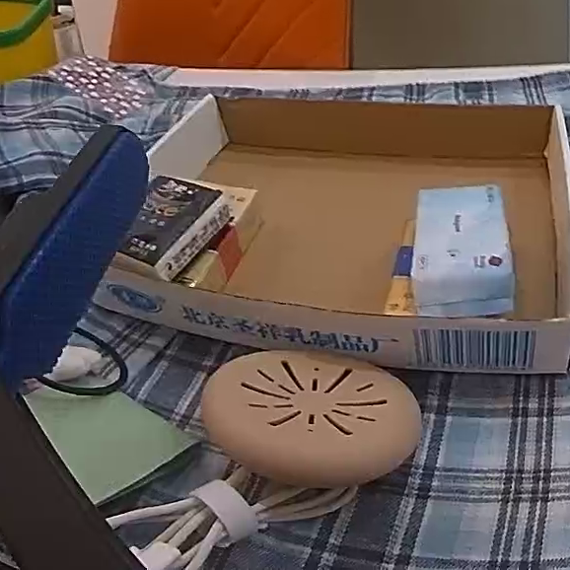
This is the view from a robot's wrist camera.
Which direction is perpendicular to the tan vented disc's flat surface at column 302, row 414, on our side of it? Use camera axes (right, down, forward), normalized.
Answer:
[0.13, -0.88, -0.45]
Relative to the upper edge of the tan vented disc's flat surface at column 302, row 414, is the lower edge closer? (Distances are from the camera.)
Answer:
Yes.
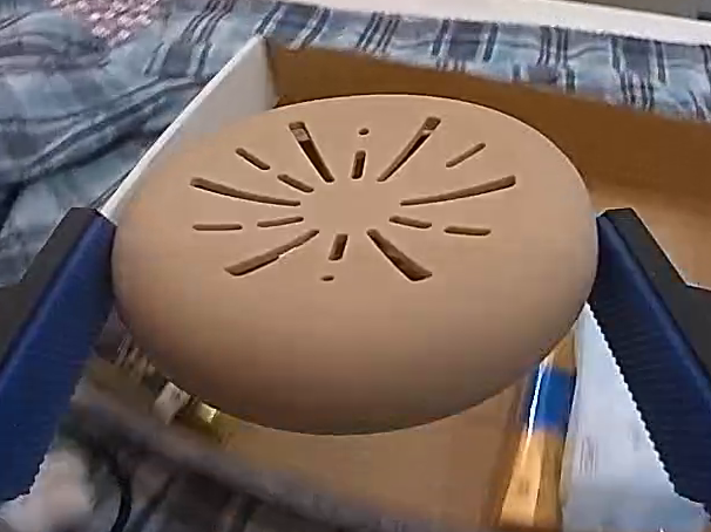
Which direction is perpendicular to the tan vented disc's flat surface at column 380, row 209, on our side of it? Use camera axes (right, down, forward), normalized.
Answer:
[-0.06, -0.70, -0.71]
